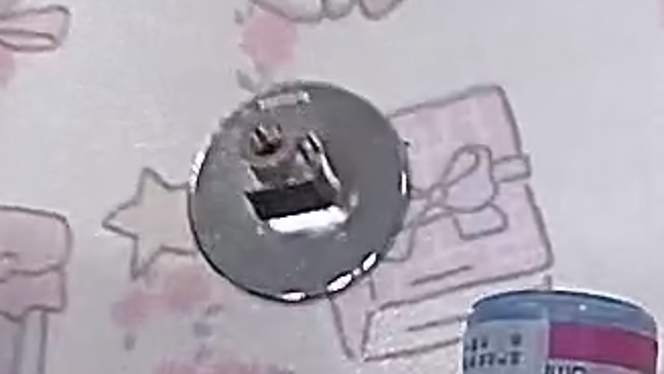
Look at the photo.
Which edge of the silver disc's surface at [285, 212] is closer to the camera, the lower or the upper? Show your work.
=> Normal (right, down, forward): (-0.24, -0.35, -0.90)
Result: The lower edge
